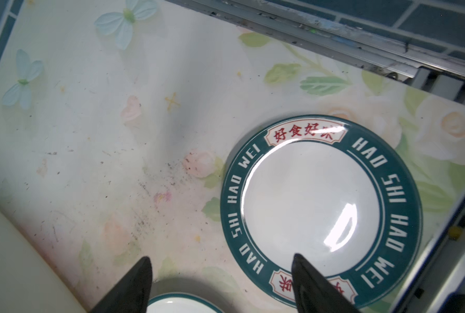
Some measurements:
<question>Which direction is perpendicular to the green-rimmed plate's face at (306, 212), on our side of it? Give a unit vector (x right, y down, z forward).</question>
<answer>[-0.17, -0.10, -0.98]</answer>
